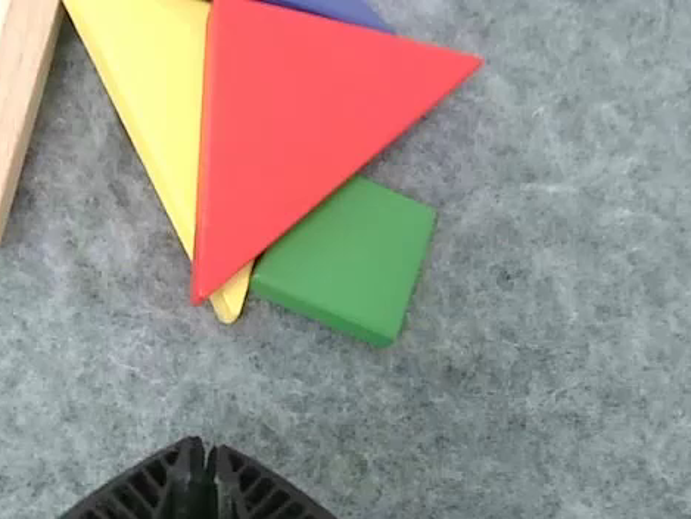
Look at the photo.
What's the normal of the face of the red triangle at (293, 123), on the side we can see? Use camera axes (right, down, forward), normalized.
x=0.38, y=-0.27, z=-0.89
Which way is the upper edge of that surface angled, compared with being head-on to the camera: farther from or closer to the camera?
farther from the camera
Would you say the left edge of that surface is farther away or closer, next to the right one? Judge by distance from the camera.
closer
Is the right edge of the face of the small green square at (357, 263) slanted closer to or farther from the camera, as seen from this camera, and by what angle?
22° farther from the camera
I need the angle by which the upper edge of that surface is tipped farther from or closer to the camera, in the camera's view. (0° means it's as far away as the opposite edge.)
17° farther from the camera
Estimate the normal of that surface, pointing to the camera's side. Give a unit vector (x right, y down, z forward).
x=0.35, y=-0.27, z=-0.90
